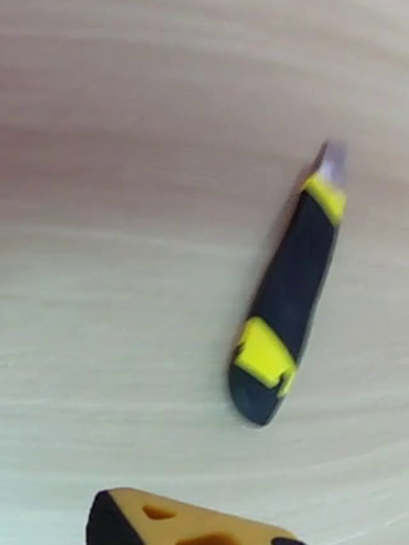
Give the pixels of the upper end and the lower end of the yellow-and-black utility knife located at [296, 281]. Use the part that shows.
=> [335, 141] and [239, 415]
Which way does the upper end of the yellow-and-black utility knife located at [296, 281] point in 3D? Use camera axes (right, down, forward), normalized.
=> [0.41, -0.83, 0.39]
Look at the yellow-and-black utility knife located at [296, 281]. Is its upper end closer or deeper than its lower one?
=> deeper
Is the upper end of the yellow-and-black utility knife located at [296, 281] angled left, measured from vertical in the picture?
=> no
